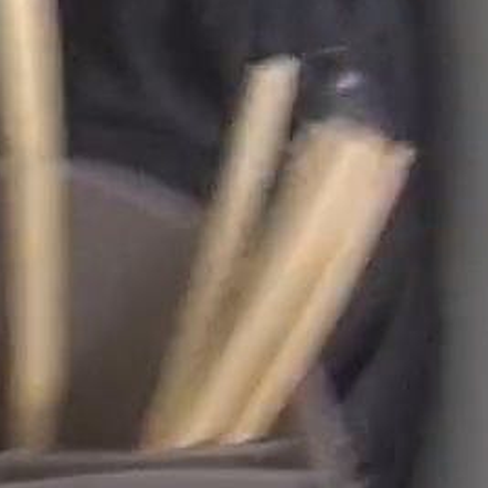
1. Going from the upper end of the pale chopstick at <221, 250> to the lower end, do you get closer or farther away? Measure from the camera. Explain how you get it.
Ends: lower <147, 446>; upper <282, 52>
Axis, upper to lower (right, down, forward): [-0.38, 0.89, 0.25]
Result: farther away
